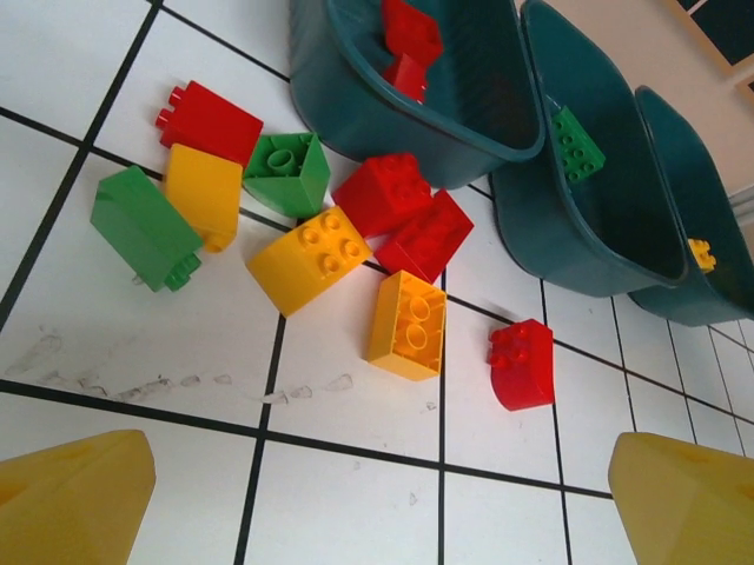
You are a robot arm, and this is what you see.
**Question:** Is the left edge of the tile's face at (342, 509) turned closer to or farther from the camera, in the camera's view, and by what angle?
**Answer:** closer by 31°

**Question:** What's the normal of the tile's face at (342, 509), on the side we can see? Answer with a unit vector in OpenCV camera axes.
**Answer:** x=0.57, y=-0.36, z=-0.74

